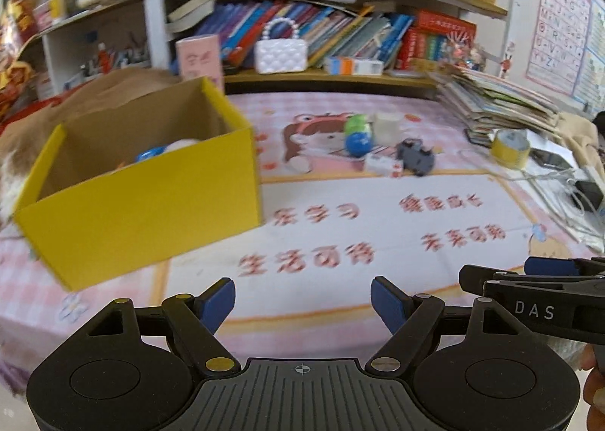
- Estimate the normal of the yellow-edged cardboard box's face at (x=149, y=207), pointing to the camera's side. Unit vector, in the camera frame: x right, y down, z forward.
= [0.48, 0.62, -0.62]
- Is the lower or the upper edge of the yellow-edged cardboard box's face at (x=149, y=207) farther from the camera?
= lower
